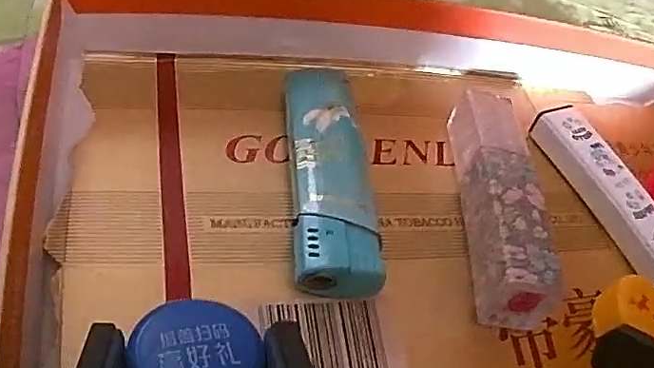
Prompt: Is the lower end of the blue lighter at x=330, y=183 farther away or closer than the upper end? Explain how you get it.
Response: Ends: lower x=342, y=300; upper x=313, y=67
Axis, upper to lower (right, down, forward): [0.09, 0.75, -0.65]
Result: closer

